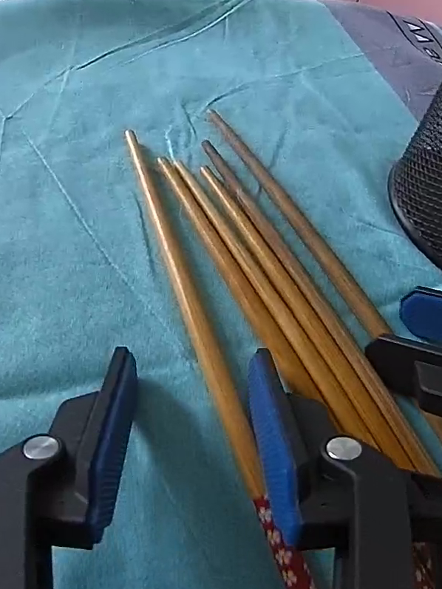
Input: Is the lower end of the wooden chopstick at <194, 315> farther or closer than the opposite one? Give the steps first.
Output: Ends: lower <263, 497>; upper <127, 130>
Axis, upper to lower (right, down, forward): [0.34, 0.83, -0.43]
Result: closer
